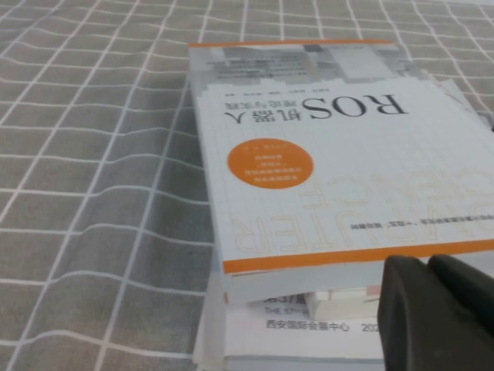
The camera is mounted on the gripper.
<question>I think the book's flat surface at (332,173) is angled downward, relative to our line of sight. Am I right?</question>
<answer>no</answer>
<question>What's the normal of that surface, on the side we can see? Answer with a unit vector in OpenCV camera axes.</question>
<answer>[0.04, -0.77, -0.63]</answer>
